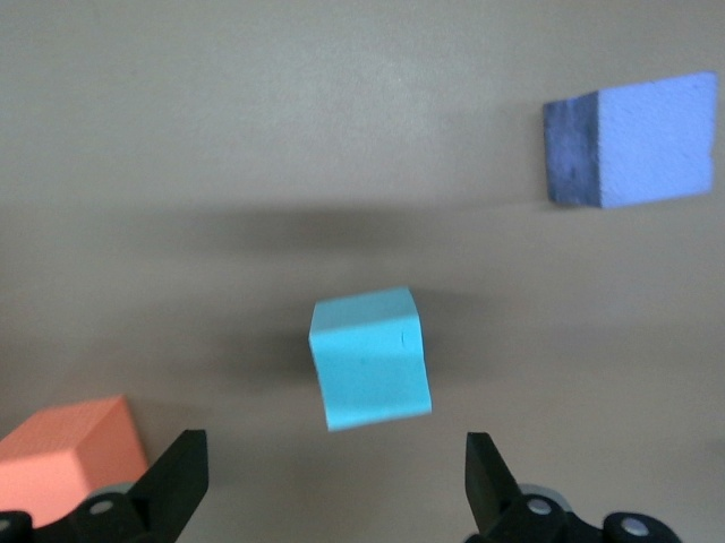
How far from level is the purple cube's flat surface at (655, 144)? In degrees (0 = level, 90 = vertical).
2 deg
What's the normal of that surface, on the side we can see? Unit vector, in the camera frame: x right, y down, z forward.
[0.02, 0.25, -0.97]
